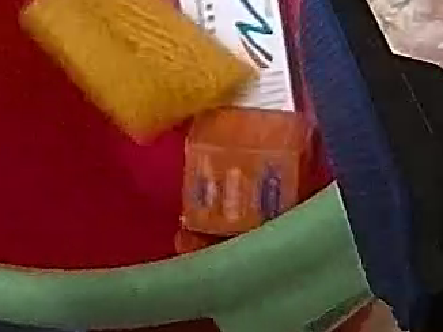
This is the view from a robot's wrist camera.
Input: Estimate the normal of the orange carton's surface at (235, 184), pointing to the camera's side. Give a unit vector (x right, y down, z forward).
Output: x=-0.28, y=0.13, z=-0.95
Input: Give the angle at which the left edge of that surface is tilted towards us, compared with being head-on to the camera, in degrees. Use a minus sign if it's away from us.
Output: -16
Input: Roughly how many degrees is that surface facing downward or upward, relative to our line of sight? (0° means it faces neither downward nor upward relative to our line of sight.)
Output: down by 9 deg
